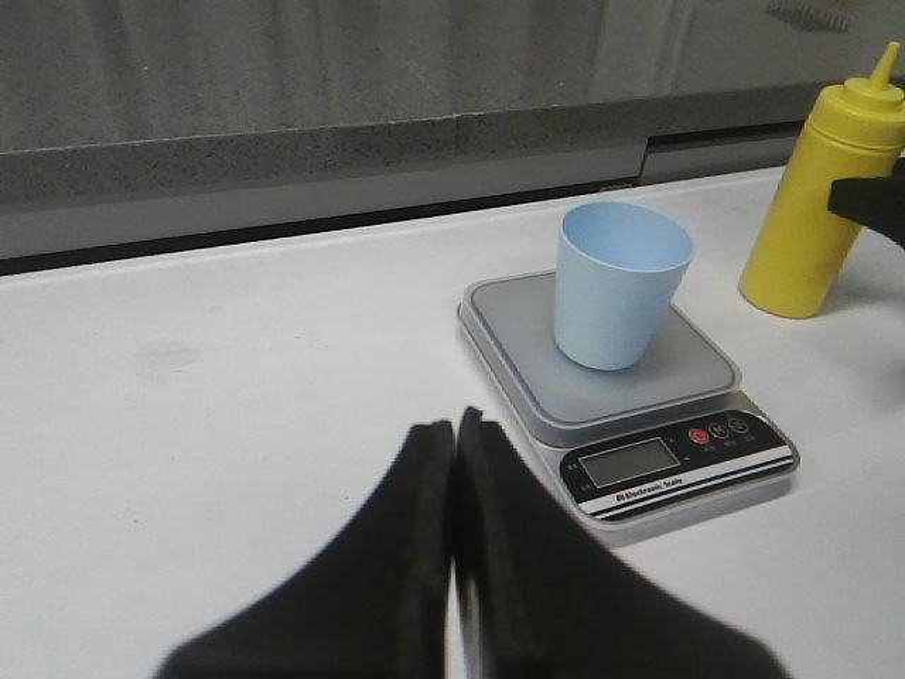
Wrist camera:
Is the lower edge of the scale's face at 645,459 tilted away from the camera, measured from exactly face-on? No.
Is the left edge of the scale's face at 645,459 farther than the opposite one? No.
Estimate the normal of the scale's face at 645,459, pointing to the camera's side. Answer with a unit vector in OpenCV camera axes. x=0.10, y=-0.70, z=-0.71
